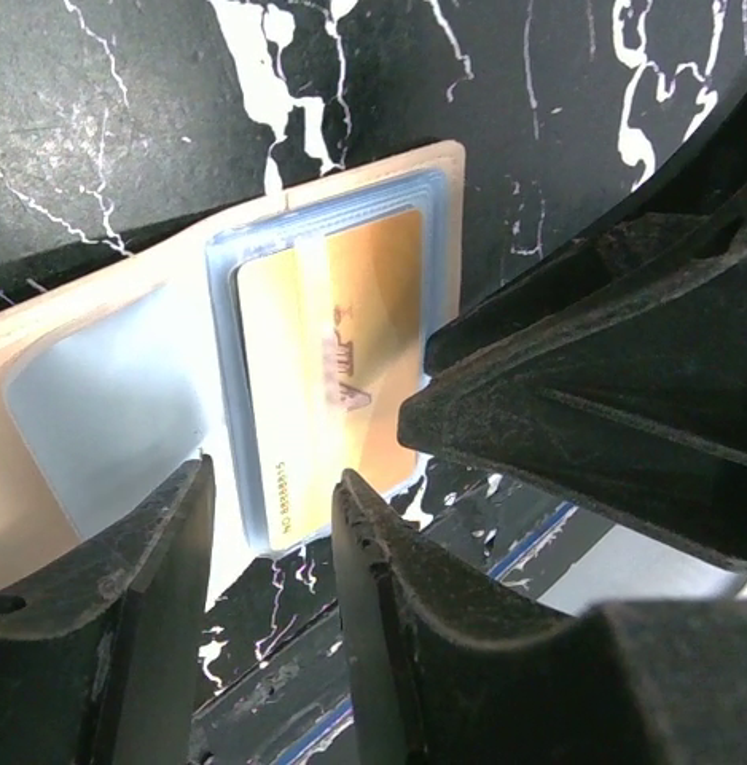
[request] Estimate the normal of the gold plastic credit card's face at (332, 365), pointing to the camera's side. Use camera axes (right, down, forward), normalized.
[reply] (0.62, 0.35, -0.70)
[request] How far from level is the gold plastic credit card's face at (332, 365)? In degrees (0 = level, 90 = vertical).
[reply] 7°
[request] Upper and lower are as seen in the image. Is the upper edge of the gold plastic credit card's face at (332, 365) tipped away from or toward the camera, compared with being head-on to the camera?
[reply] Toward
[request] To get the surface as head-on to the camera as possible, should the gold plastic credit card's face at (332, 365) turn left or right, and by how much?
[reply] Turn it 38° left
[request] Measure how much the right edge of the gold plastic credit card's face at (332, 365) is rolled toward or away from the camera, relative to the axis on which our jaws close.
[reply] 32° away
